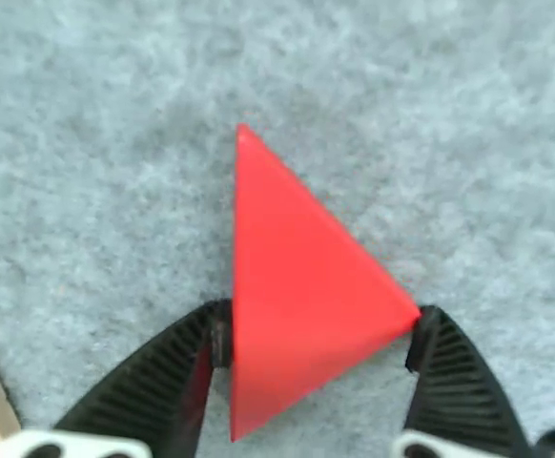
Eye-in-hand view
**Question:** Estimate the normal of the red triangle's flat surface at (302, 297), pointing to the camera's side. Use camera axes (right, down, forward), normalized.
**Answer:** (0.11, 0.42, -0.90)

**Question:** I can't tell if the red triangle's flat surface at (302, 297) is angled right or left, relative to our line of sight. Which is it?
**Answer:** right

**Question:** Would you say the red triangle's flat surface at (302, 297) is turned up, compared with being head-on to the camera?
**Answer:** nope

